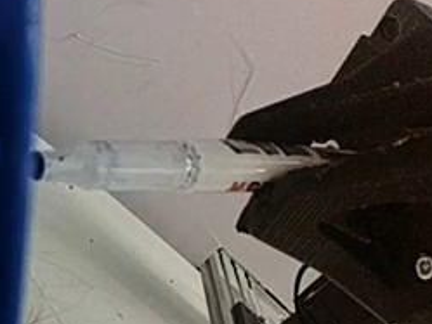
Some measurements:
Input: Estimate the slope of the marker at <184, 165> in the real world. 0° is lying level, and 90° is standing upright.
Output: 28°
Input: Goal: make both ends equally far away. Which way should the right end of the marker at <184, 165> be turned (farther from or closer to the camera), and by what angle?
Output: turn it 38° closer to the camera
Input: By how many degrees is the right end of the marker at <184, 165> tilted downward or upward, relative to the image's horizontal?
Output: 2° up
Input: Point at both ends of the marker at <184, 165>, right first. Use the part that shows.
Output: <337, 161> and <31, 172>
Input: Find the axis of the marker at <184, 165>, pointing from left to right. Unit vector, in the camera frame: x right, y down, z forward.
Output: [0.78, -0.03, 0.62]
